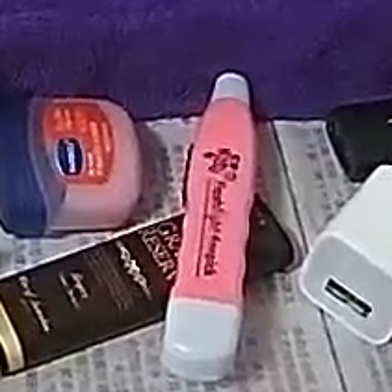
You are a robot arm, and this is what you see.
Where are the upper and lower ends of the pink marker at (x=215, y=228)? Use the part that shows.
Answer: (x=230, y=73) and (x=197, y=382)
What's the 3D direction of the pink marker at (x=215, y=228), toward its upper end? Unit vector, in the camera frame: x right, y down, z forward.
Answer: [0.09, -0.74, 0.66]
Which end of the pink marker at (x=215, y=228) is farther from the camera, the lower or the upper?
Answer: The upper end
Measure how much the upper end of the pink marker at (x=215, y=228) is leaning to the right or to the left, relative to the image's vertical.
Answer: To the right by 6°
